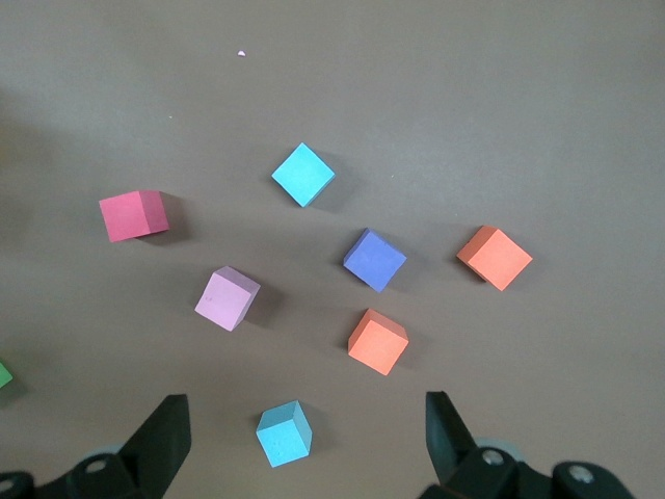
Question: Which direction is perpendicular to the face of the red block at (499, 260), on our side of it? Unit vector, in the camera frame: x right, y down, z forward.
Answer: [-0.08, 0.13, -0.99]

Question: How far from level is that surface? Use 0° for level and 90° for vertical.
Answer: 1°

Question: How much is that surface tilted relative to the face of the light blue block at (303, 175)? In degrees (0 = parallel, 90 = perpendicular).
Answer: 1°

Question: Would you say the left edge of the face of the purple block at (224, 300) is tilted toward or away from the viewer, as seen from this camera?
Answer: away from the viewer

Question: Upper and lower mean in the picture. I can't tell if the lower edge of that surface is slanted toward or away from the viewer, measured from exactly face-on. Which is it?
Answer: away from the viewer

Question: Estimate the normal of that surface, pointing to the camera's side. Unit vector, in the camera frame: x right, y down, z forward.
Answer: [-0.07, 0.10, -0.99]

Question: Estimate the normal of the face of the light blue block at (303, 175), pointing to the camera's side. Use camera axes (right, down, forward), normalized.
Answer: [-0.06, 0.14, -0.99]

